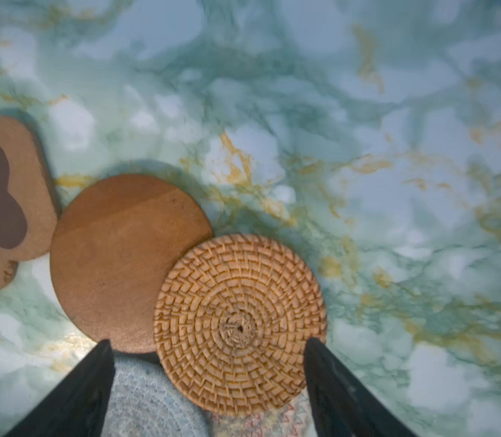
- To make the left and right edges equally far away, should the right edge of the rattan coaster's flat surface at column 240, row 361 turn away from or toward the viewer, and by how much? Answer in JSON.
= {"turn": "toward", "degrees": 7}
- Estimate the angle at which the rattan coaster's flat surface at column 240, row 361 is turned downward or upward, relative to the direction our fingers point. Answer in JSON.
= {"direction": "up", "degrees": 23}
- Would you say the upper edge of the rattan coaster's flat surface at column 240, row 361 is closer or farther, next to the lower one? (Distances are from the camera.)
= closer
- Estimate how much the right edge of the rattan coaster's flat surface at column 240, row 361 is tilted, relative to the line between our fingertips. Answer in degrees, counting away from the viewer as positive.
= -2
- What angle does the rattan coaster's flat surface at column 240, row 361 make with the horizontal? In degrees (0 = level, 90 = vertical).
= 0 deg
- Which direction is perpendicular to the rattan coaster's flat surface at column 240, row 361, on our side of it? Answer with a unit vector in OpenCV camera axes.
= [0.16, 0.08, -0.98]
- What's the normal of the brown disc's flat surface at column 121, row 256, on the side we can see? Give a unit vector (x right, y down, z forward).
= [0.16, 0.10, -0.98]
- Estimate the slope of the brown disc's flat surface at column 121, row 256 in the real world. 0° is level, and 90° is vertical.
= 1 deg
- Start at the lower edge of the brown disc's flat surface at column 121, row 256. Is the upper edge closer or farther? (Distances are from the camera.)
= closer
